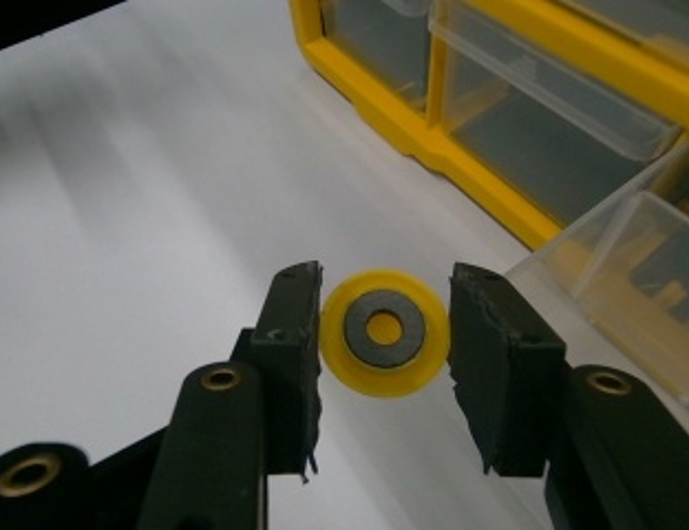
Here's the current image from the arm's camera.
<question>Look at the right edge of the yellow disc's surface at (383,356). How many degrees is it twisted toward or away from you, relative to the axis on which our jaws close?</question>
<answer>Away by 1 degree.</answer>
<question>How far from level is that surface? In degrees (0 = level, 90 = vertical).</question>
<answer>21 degrees.</answer>
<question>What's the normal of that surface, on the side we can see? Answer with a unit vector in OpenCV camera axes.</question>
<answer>[0.03, -0.21, -0.98]</answer>
